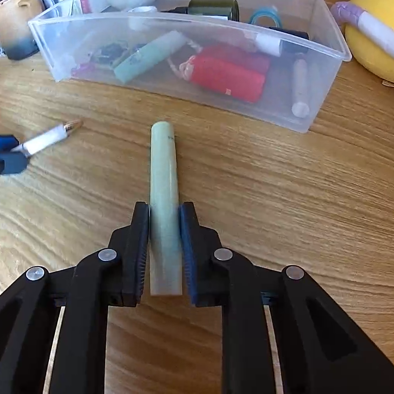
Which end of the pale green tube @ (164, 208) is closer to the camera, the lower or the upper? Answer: Lower
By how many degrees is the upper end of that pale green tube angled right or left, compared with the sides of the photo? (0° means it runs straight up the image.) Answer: 2° left
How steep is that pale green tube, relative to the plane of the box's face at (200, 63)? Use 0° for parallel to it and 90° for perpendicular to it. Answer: 63°
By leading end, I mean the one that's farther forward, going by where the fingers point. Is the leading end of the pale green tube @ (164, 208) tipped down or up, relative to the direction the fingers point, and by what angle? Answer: 39° up
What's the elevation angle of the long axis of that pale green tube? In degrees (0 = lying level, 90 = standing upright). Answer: 0°
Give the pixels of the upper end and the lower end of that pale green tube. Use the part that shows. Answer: (161, 121) and (167, 295)
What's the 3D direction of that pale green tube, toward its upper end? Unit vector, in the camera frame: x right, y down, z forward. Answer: (-0.10, -0.90, 0.42)
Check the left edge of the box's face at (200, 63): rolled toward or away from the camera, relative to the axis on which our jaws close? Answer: Away
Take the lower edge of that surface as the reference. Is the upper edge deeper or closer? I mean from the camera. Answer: Closer
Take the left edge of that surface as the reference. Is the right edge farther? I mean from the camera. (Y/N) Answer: N
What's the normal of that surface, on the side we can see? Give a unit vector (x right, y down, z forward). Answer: (-0.36, 0.87, -0.33)
